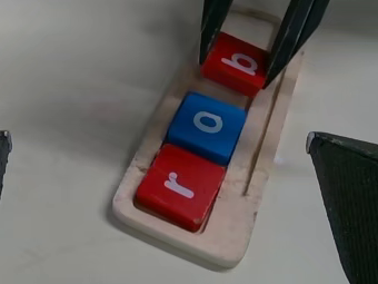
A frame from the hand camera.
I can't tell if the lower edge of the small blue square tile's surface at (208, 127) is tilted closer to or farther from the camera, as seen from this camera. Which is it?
closer

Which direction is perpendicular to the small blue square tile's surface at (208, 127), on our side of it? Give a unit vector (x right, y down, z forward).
x=0.14, y=-0.57, z=-0.81

